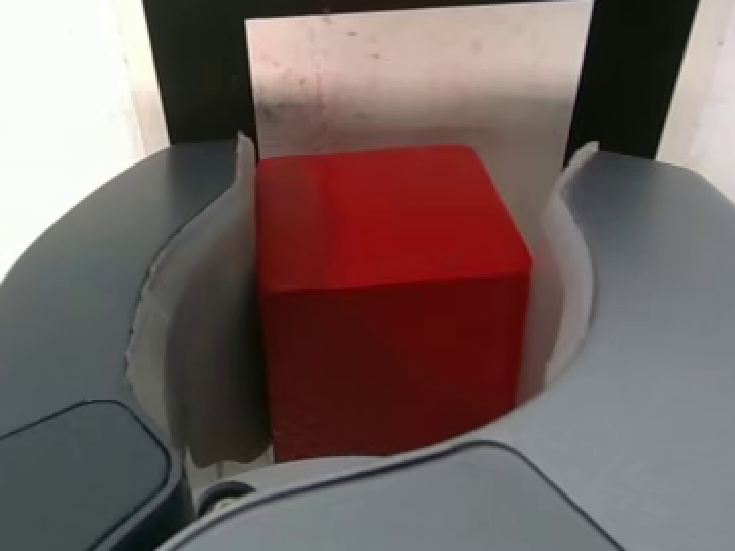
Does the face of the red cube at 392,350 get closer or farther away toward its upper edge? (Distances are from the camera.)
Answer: Closer
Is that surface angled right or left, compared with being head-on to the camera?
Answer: Right
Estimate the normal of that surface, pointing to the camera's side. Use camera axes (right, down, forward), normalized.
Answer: x=0.11, y=0.51, z=-0.85
